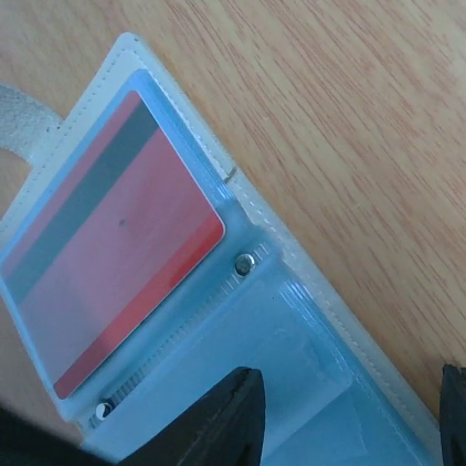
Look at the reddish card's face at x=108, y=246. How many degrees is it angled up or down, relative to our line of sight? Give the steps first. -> Normal (right, down, forward): [-0.62, -0.03, -0.78]
Result: 0 degrees
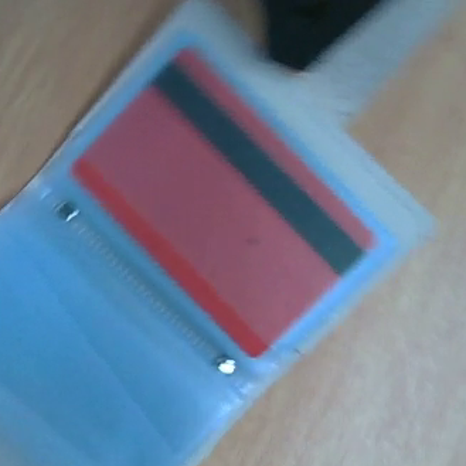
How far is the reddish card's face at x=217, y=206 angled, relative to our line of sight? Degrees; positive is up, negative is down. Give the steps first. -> Normal (right, down, forward): [0.15, -0.23, -0.96]
Result: 16
